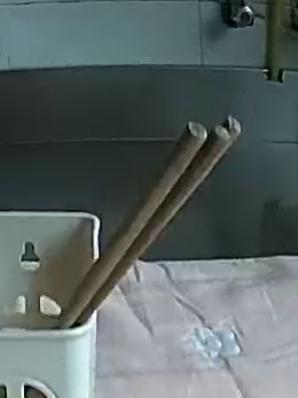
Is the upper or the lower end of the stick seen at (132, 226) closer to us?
Upper

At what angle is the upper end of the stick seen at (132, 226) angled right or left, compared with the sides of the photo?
36° right

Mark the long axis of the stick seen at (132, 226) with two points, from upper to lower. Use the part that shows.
(203, 127) and (58, 325)

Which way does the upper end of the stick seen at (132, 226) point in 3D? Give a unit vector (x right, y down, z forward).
[0.50, -0.67, -0.55]

